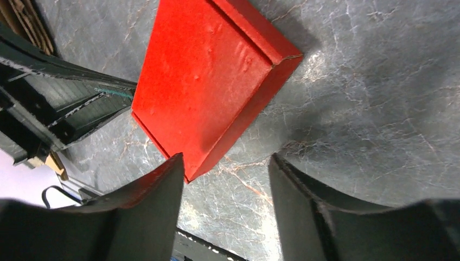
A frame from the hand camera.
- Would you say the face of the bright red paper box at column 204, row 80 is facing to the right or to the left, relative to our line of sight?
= left
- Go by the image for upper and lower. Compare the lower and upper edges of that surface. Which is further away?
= lower
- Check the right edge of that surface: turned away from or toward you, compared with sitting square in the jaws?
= toward
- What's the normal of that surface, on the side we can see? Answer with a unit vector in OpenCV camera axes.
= (-0.61, 0.34, -0.72)
